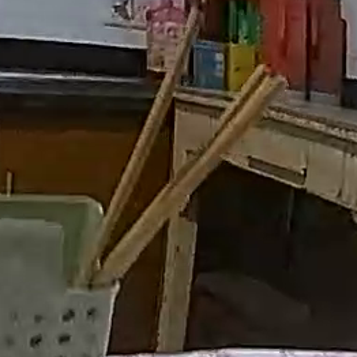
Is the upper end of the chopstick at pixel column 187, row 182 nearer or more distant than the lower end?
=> Nearer.
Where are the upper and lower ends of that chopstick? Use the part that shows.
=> column 276, row 74 and column 93, row 287
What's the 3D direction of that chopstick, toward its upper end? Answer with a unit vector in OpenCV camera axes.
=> [0.65, -0.71, -0.28]
